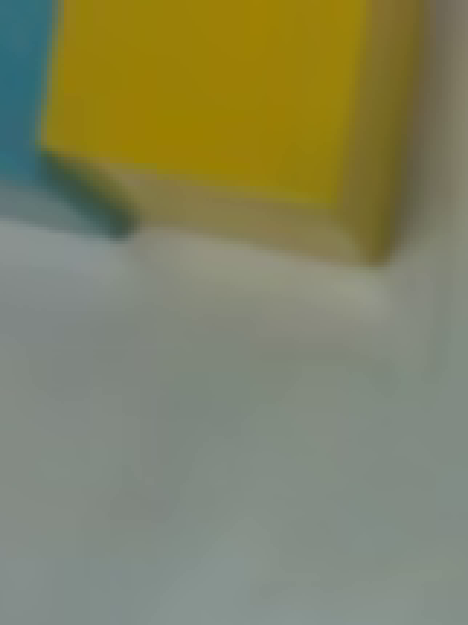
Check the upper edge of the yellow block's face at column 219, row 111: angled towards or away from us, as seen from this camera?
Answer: away
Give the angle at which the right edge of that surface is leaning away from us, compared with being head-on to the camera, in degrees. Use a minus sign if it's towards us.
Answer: -17
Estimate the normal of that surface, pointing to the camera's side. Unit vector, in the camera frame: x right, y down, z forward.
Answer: [-0.27, -0.26, -0.93]
